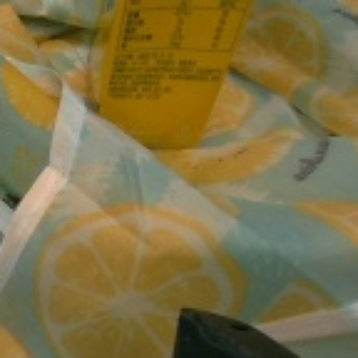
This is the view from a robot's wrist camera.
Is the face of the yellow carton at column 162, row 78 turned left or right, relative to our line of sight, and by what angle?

right by 11 degrees

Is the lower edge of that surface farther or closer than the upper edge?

farther

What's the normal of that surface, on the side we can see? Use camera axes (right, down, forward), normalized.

[0.16, 0.66, -0.74]

